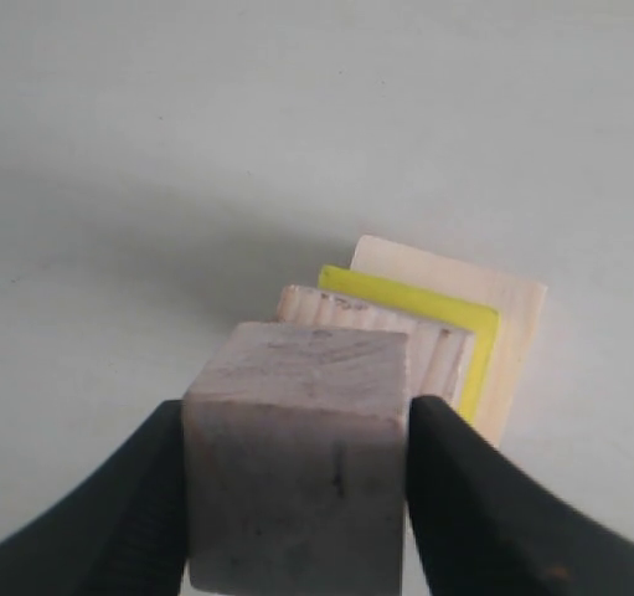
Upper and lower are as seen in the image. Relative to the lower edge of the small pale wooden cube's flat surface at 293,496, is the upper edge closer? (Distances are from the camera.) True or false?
True
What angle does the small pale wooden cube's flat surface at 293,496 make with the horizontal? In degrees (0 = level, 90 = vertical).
18 deg
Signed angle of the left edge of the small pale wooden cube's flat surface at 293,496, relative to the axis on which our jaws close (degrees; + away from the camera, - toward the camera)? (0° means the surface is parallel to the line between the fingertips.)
12
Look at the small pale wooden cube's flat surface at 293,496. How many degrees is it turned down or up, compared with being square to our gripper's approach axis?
Up by 8 deg
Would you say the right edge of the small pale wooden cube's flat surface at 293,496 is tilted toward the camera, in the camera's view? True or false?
True
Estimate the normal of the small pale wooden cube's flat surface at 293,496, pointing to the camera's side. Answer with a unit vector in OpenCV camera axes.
[-0.15, 0.24, -0.96]
